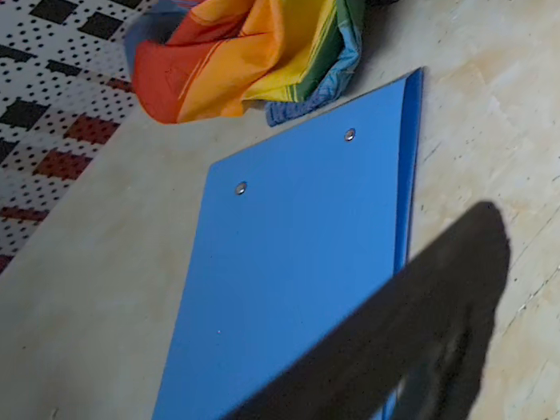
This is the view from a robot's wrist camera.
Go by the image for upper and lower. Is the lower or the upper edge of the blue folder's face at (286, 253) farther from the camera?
the upper edge
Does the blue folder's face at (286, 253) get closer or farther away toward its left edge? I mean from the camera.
farther away
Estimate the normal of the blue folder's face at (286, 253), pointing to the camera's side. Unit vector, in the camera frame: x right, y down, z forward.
x=-0.78, y=-0.26, z=-0.57
